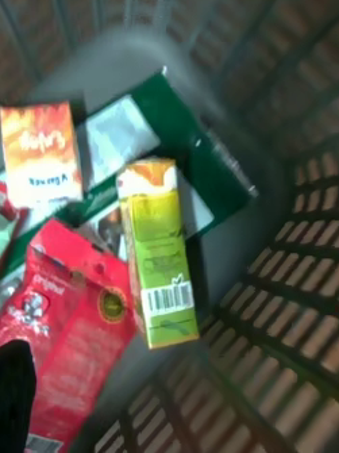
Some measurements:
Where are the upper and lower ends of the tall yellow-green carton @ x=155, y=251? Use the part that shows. x=140, y=160 and x=169, y=345
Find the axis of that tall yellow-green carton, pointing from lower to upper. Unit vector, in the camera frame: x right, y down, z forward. x=-0.15, y=-0.99, z=-0.01
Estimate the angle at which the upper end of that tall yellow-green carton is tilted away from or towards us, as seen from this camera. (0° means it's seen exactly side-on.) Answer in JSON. {"direction": "towards", "degrees": 4}
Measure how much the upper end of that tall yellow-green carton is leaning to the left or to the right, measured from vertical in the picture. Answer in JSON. {"direction": "left", "degrees": 9}
